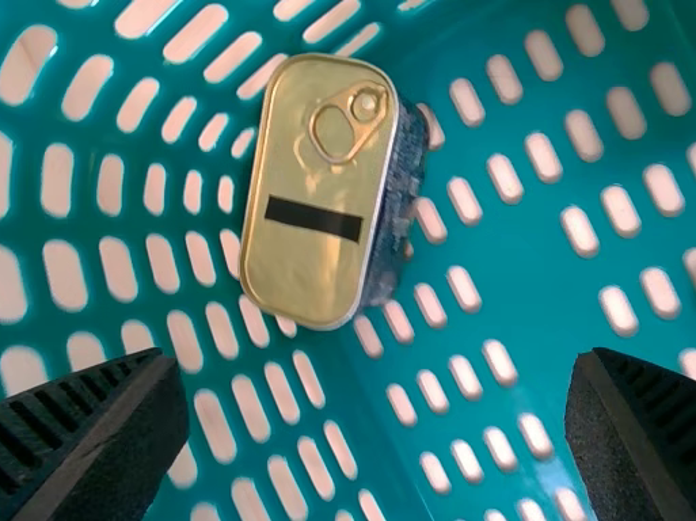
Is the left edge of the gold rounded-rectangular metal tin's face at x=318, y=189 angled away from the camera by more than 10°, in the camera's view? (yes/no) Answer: Yes
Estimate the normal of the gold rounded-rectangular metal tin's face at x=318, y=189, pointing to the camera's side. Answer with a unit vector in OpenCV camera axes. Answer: x=-0.41, y=0.04, z=-0.91
